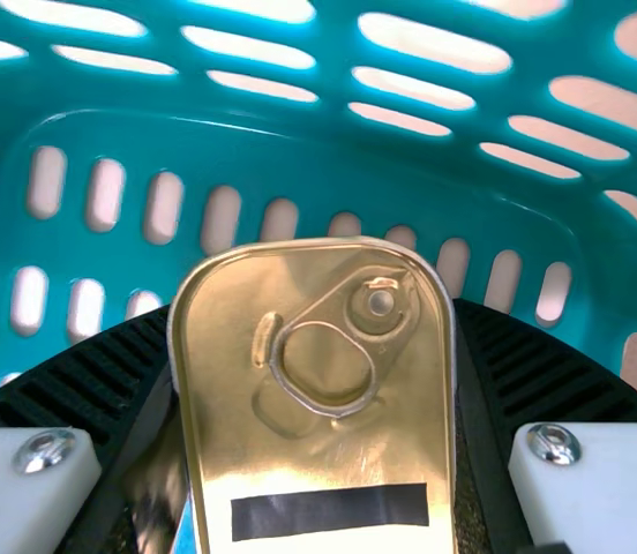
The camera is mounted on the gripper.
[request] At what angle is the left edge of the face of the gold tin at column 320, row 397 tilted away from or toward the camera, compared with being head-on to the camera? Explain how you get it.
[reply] Normal (right, down, forward): [-0.08, 0.06, -1.00]
Result: 4 degrees away
